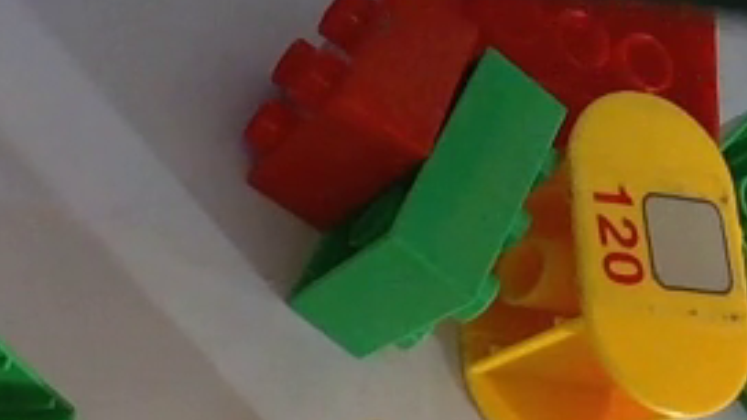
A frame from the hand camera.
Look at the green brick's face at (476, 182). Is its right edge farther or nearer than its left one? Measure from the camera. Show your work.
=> Normal (right, down, forward): x=0.55, y=-0.40, z=-0.73
Result: Farther.
